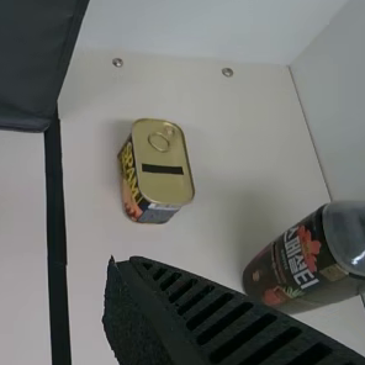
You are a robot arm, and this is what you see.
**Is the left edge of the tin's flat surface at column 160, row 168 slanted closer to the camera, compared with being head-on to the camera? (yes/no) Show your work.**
Normal (right, down, forward): [0.39, -0.54, -0.74]
Result: yes

